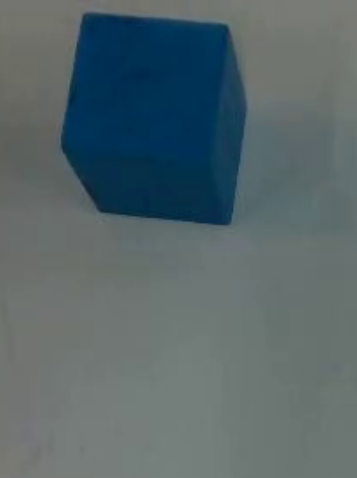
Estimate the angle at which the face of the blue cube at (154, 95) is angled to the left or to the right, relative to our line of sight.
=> 9 degrees to the left.
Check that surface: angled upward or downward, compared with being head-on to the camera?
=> Upward.
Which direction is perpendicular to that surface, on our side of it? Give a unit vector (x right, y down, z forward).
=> (-0.13, -0.36, -0.93)
